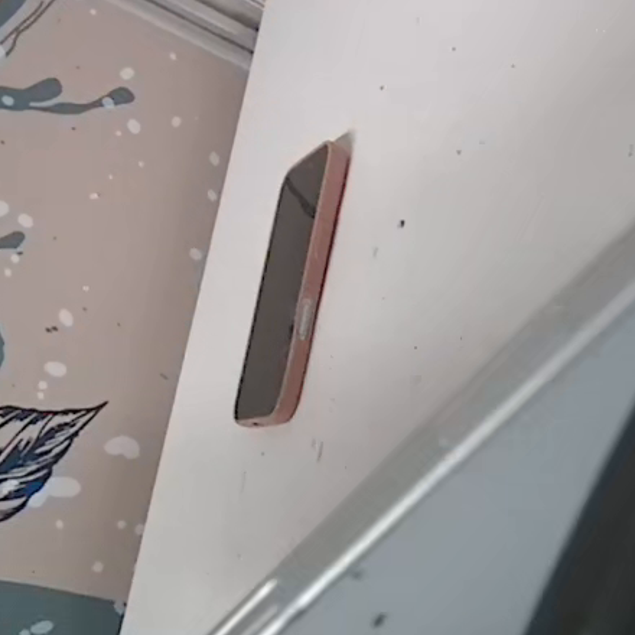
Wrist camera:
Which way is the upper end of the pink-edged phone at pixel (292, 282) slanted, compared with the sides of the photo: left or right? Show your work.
Ends: upper (325, 131); lower (260, 428)
Result: Right.
